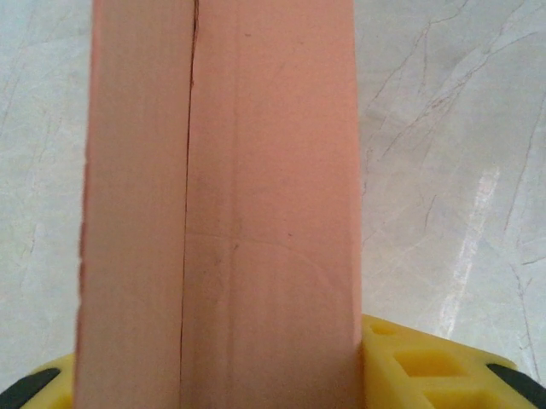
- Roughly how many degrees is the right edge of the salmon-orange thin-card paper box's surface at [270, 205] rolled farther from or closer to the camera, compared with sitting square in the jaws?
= farther by 2°
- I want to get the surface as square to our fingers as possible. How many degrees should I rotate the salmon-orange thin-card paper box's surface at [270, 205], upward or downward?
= turn it down by 32°
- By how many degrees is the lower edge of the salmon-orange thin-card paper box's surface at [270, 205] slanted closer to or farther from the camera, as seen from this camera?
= closer by 6°
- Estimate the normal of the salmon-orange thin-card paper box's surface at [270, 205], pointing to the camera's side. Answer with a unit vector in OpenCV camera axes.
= (0.05, -0.12, -0.99)
